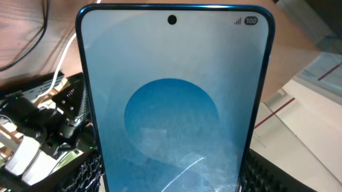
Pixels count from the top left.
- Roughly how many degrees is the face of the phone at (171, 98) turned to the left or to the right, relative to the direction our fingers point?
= 2 deg left
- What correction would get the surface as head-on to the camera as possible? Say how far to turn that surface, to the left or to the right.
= Turn it 2 deg right
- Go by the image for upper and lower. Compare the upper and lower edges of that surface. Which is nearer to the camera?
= Upper
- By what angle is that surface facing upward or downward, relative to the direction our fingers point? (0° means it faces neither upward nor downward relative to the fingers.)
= 5 deg up
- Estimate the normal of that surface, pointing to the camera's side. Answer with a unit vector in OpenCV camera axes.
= x=-0.04, y=0.36, z=-0.93
